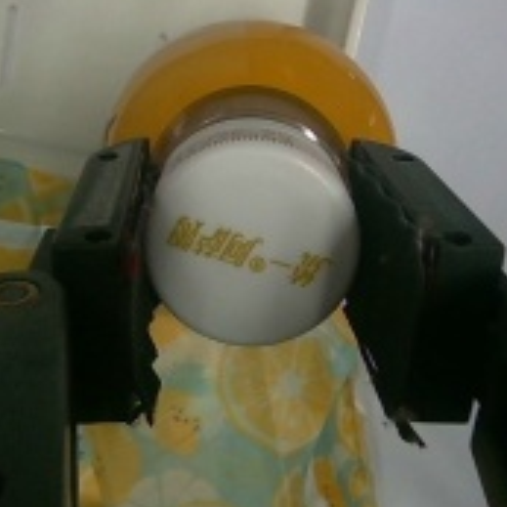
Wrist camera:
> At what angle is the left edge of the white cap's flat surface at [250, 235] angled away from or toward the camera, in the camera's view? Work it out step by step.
Normal (right, down, forward): x=0.04, y=0.38, z=-0.92
Result: Toward the camera by 3 degrees.
